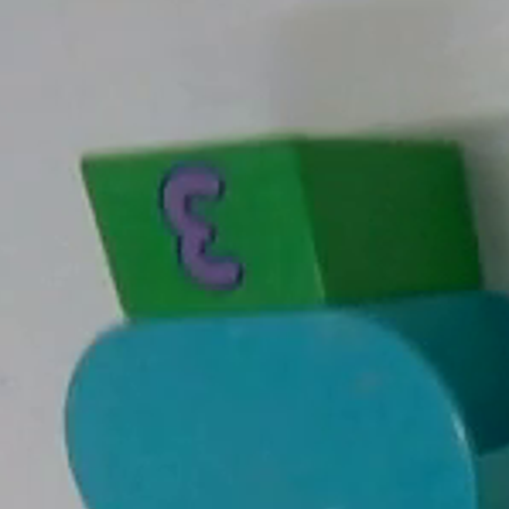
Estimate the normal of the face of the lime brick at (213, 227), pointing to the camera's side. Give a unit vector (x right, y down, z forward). (-0.68, 0.09, -0.73)
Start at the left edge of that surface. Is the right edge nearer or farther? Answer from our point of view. nearer
